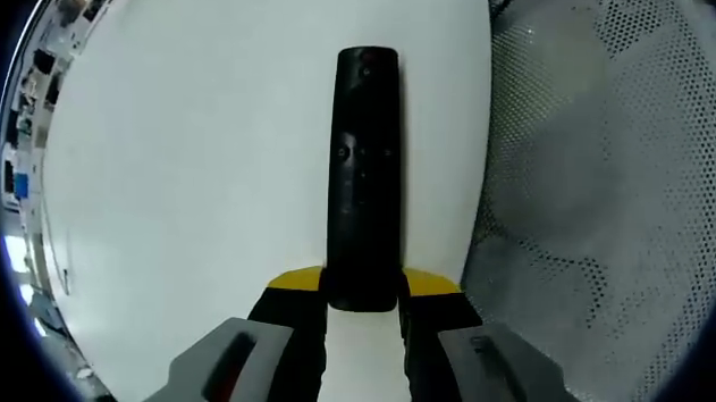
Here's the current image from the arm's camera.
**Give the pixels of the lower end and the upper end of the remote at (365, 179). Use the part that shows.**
(361, 312) and (370, 46)

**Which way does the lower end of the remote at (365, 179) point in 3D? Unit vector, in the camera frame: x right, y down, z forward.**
[-0.04, 1.00, 0.06]

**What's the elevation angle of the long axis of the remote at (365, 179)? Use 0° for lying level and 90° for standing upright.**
4 degrees

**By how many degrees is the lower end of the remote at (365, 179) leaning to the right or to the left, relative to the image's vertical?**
2 degrees to the left

